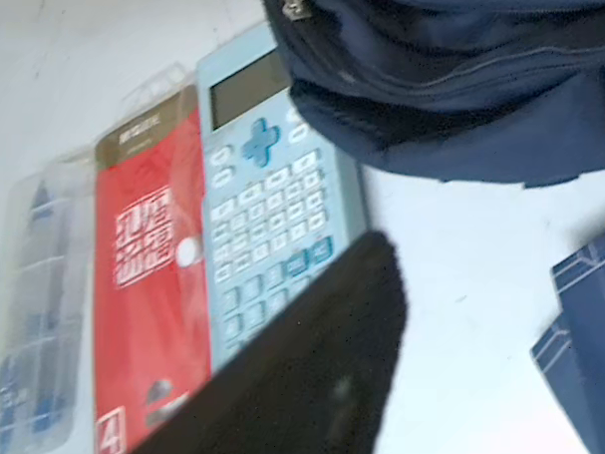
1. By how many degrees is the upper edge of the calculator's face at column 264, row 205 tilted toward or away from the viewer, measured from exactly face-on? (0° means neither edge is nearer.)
Away by 5 deg.
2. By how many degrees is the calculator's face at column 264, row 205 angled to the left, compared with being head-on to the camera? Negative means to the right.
47
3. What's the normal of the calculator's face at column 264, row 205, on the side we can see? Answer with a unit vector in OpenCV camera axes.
x=-0.70, y=-0.03, z=-0.72
